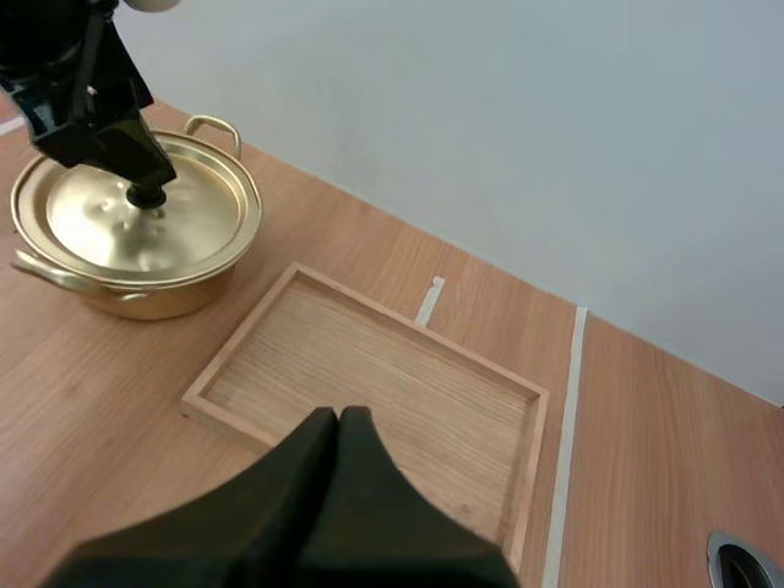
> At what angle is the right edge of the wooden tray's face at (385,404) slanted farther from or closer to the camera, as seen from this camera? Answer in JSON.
{"direction": "farther", "degrees": 17}
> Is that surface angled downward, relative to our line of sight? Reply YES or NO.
NO
